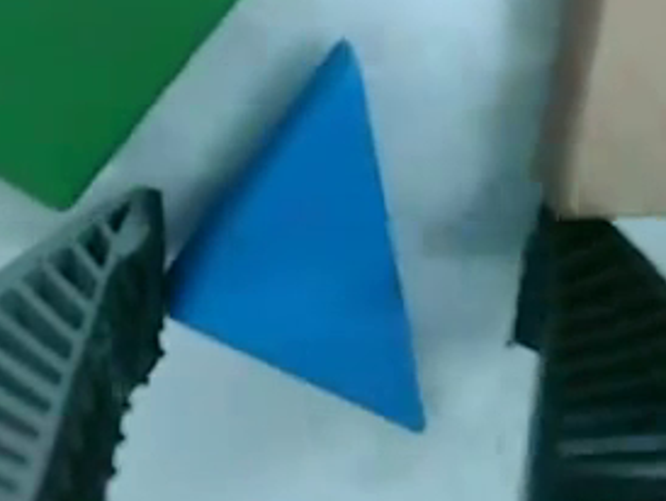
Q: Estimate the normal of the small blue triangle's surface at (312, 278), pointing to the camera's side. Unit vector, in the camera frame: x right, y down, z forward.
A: [0.17, 0.50, -0.85]
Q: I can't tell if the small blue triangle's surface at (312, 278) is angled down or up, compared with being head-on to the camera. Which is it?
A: down
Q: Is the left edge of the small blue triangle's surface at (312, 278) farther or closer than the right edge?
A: closer
